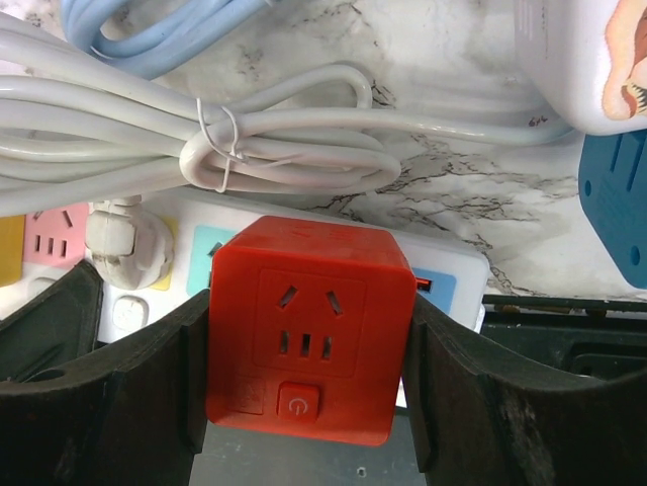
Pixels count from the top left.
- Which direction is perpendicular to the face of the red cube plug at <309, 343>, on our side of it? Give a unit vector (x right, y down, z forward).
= x=-0.03, y=0.19, z=-0.98
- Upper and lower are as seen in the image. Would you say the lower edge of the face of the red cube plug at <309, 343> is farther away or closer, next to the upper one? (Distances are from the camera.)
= Farther away
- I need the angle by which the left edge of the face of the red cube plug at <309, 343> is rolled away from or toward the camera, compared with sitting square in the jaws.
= Away by 1 degree
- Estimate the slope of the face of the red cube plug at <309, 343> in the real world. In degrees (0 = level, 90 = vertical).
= 29 degrees
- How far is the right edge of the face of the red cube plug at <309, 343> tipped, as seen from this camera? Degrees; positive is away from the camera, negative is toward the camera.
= -4
